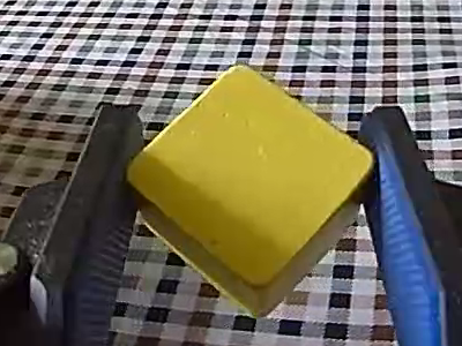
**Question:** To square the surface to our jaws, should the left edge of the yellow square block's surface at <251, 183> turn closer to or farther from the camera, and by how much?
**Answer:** turn it closer to the camera by 1°

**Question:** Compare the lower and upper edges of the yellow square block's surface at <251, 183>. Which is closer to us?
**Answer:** the lower edge

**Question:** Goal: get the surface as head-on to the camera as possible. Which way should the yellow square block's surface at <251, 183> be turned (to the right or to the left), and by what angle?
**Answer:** turn it to the right by 1°

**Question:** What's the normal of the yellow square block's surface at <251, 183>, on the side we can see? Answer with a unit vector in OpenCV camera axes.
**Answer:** (-0.03, -0.34, -0.94)

